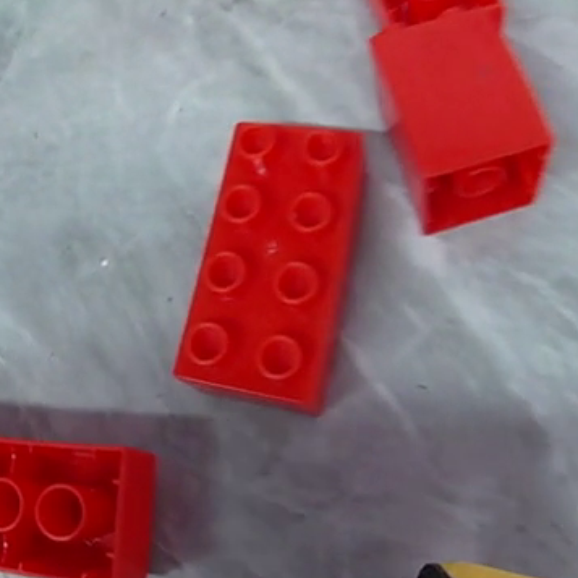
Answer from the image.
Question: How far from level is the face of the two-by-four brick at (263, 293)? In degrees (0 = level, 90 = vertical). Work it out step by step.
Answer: Normal (right, down, forward): (-0.18, -0.32, -0.93)
Up: (-0.17, -0.30, -0.94)
Result: 2 degrees.

